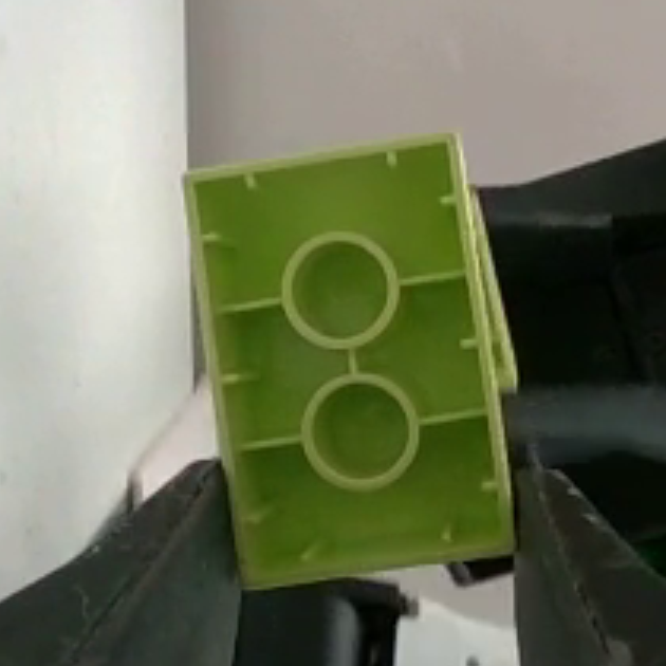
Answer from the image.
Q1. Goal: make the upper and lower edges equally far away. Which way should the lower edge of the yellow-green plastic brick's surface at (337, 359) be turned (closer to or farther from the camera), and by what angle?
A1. Turn it 1° farther from the camera.

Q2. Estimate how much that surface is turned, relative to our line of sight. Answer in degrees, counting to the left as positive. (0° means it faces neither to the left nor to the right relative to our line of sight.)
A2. 2

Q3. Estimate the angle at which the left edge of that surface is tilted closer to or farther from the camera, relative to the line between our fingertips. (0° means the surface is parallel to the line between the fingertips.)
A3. 3° closer.

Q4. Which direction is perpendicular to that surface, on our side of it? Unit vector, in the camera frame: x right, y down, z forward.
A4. (-0.04, -0.04, -1.00)

